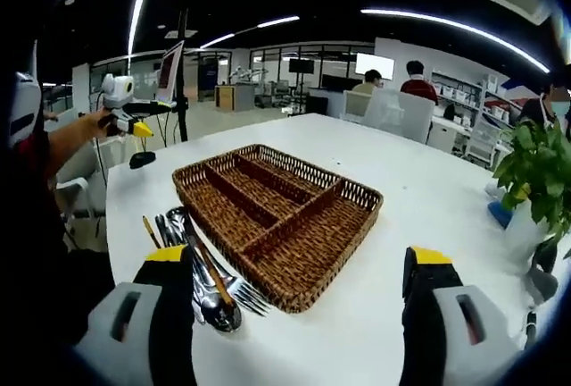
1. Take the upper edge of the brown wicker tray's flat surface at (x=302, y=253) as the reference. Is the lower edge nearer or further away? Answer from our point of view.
Nearer
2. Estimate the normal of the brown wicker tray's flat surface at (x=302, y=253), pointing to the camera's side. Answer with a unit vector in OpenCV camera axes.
(0.03, -0.81, -0.59)
